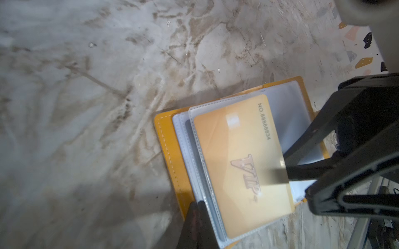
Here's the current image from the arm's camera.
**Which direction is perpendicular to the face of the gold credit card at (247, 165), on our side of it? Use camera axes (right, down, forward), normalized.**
[0.15, -0.06, -0.99]

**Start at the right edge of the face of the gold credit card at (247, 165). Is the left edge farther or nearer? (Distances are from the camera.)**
Nearer.

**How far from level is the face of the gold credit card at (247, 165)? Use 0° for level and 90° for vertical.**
25°.

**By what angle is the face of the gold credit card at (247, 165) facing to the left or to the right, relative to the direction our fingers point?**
Right by 8°.

